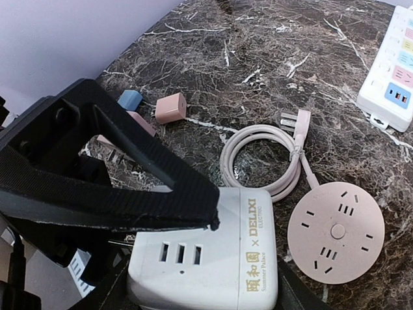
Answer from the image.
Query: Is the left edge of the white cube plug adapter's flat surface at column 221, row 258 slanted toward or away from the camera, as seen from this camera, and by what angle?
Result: Away from the camera by 1°.
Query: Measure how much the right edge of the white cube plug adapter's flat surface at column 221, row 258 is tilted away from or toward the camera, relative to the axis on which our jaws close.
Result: Toward the camera by 5°.
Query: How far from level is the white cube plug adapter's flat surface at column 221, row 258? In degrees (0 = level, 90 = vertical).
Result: 22°.
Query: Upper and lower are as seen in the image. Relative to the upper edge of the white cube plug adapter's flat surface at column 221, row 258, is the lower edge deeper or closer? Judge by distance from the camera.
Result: Closer.
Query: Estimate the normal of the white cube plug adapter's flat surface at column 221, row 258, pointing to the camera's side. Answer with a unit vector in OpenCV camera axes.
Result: [-0.08, -0.69, -0.72]
